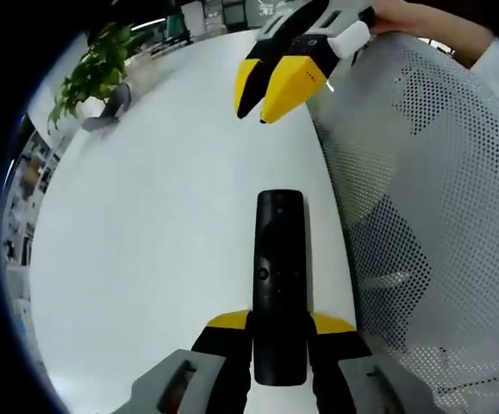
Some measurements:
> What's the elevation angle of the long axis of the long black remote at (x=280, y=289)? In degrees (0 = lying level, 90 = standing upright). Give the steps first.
Ends: lower (x=279, y=386); upper (x=281, y=190)
Axis, upper to lower (right, down, forward): (-0.08, 0.89, -0.45)
Up: (-0.19, -0.45, -0.87)
Result: 1 deg
